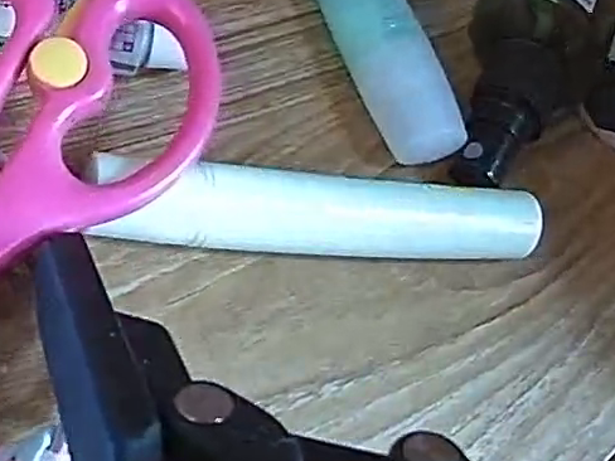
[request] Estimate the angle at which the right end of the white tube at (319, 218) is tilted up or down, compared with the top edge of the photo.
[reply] 3 degrees down.
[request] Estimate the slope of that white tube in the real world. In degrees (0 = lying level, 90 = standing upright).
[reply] 0 degrees.
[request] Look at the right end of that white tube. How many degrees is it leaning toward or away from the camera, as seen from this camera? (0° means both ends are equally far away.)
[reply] 32 degrees away from the camera.
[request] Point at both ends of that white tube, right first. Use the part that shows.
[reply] (541, 227) and (93, 200)
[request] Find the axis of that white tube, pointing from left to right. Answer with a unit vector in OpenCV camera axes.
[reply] (0.88, 0.07, 0.47)
